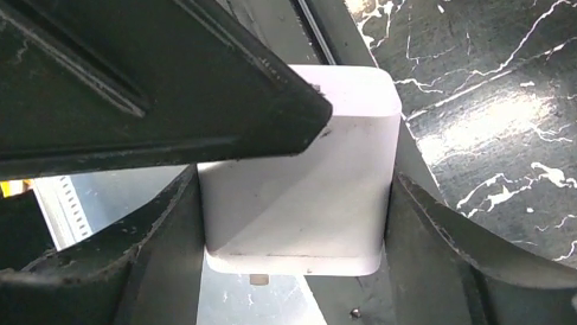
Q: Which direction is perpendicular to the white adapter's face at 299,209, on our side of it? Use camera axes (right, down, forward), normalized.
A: [-0.03, 0.52, -0.85]
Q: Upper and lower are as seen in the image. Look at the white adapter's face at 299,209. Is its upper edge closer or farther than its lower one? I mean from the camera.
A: closer
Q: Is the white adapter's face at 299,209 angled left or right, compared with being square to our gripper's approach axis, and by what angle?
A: 0°
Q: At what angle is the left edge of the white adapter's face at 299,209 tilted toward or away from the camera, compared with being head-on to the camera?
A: away by 1°
